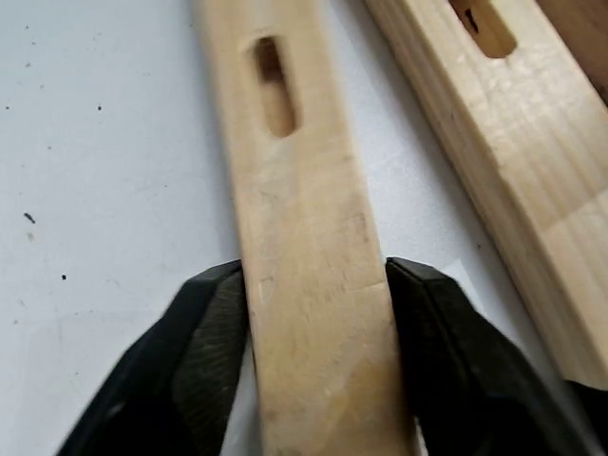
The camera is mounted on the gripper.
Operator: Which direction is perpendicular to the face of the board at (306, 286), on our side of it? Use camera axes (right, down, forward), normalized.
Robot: (-0.10, -0.26, -0.96)
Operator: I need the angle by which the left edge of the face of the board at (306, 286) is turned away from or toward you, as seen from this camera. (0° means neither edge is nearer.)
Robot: away from me by 5°
